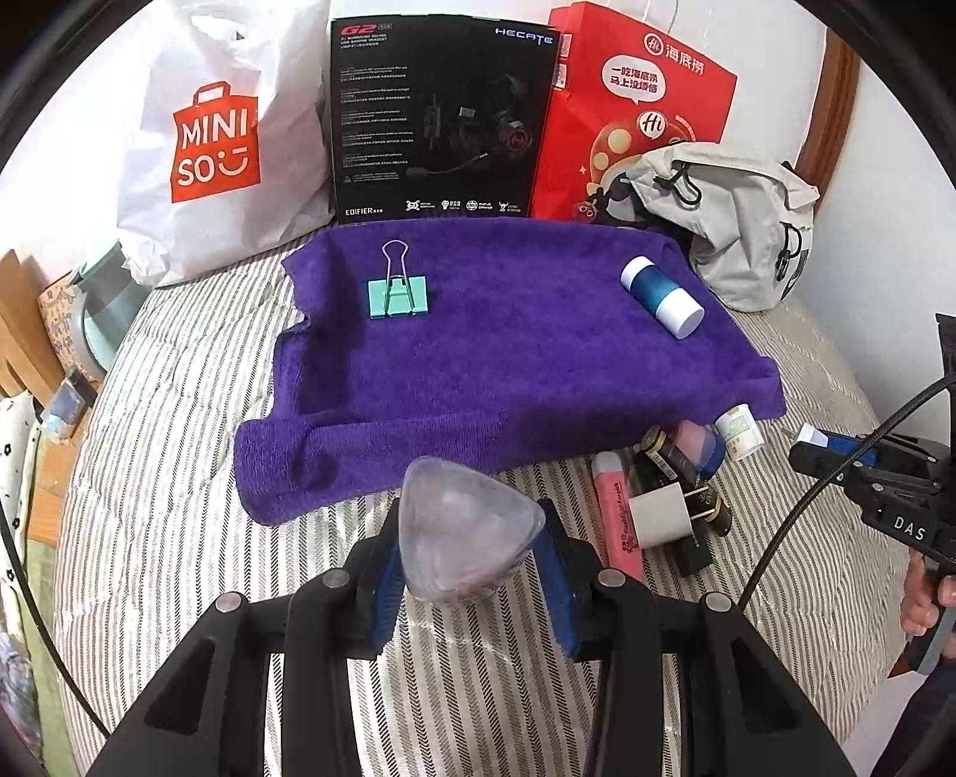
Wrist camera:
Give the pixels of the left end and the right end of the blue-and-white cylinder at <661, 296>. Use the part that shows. <626, 264> and <695, 330>
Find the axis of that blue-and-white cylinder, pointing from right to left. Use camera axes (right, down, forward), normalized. [-0.44, -0.74, 0.51]
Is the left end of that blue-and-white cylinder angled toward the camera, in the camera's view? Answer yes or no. No
